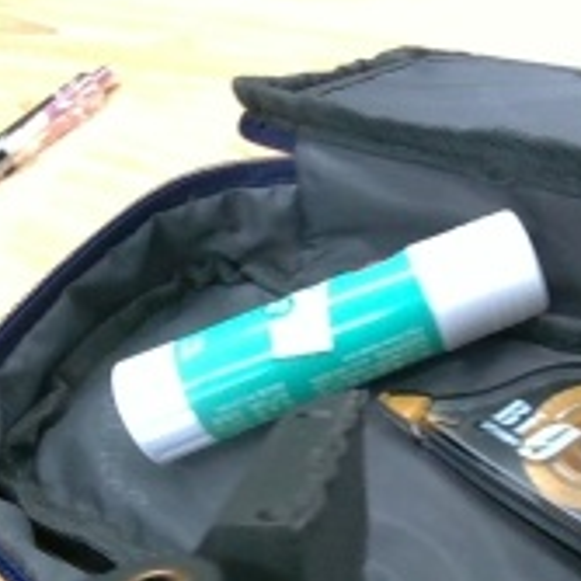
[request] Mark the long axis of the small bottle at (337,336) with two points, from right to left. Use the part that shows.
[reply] (534,258) and (124,421)
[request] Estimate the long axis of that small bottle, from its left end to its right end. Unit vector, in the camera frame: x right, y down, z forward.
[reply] x=0.92, y=-0.38, z=-0.13
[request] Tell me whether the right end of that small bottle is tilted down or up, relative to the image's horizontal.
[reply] Up.
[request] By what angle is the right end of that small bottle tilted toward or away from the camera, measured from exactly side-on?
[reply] 6 degrees toward.
